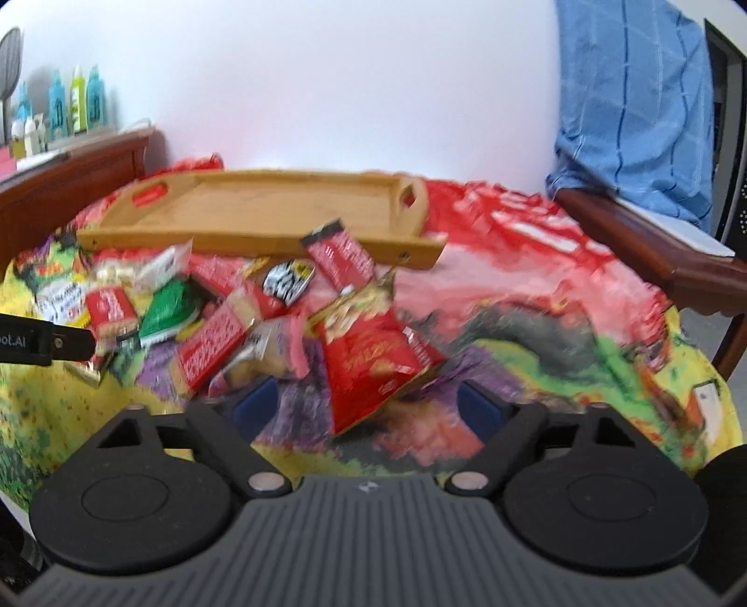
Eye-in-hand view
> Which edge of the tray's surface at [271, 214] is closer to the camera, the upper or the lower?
Lower
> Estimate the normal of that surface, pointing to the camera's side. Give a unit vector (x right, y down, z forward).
(0.07, -0.84, -0.54)
